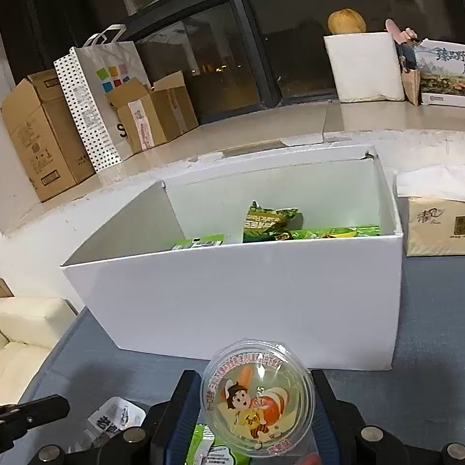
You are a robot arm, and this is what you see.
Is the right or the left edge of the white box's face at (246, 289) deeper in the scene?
the left edge
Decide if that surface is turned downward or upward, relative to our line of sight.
downward
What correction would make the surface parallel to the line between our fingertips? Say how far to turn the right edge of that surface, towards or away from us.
turn it 16 degrees away from us
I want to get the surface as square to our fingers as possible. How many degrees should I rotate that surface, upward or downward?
turn it 32 degrees upward
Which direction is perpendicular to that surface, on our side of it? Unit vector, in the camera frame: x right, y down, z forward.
[-0.31, 0.53, -0.79]
